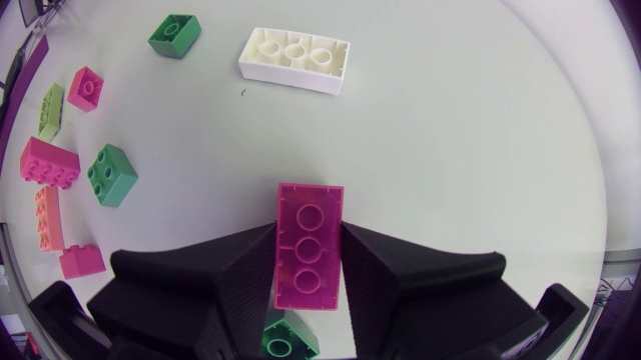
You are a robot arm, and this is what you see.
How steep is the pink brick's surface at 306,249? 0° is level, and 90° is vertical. 5°
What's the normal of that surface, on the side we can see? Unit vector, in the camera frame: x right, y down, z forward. (0.03, -0.08, -1.00)
